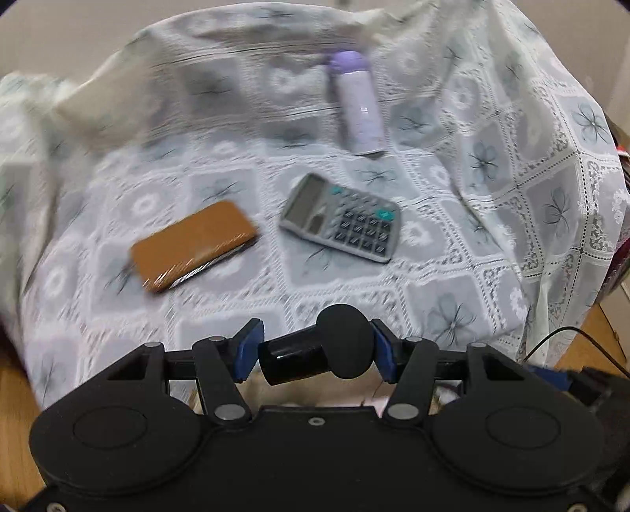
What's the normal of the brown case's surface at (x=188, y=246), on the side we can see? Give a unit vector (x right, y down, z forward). [0.13, -0.59, -0.80]
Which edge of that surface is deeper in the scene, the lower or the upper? the upper edge
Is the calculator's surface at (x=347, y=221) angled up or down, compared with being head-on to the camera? up
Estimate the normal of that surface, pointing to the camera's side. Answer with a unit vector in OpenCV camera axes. [0.10, -0.60, -0.79]
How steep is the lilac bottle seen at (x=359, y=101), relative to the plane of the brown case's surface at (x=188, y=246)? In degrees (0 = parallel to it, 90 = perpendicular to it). 53°
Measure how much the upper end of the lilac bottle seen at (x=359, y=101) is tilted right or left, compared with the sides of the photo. 16° left
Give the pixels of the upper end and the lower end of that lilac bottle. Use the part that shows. (x=343, y=50) and (x=372, y=153)
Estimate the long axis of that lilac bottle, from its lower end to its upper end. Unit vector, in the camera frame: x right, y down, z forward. [-0.28, -0.87, -0.41]
